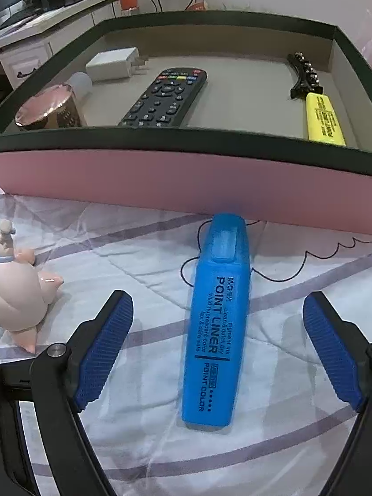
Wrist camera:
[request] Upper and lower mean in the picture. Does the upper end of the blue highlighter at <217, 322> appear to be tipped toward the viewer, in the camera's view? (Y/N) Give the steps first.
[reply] Ends: upper <229, 212>; lower <203, 430>
Axis, lower to upper (right, down, forward): [0.16, -0.90, 0.41]
Result: N
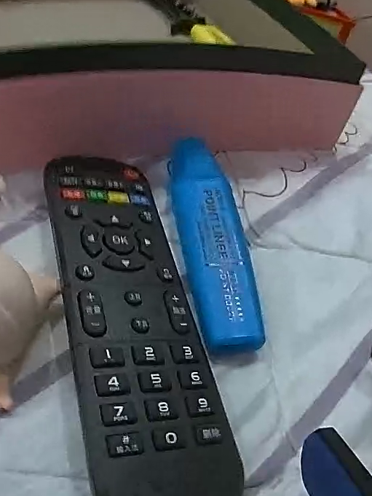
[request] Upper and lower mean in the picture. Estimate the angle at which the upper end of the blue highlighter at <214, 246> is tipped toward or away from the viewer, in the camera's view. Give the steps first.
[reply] Ends: upper <187, 138>; lower <237, 355>
Axis, lower to upper (right, down, forward): [-0.15, -0.80, 0.58]
Result: Away from the viewer by 38 degrees
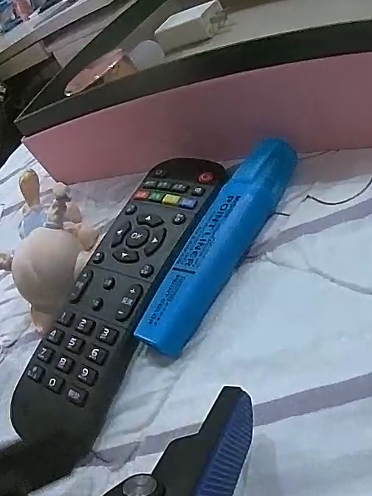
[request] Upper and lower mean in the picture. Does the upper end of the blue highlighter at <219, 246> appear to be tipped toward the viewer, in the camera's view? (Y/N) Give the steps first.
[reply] Ends: upper <286, 142>; lower <157, 353>
Axis, lower to upper (right, down, forward): [0.51, -0.80, 0.32]
Result: N
